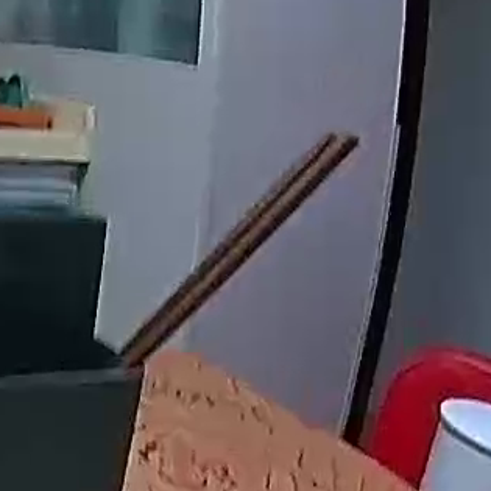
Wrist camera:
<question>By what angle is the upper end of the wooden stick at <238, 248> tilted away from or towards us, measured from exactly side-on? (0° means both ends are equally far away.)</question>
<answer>4° away</answer>
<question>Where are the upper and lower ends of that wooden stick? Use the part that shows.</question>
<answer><349, 132> and <123, 363></answer>
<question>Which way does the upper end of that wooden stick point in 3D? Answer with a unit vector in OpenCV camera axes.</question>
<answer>[0.71, -0.70, 0.08]</answer>
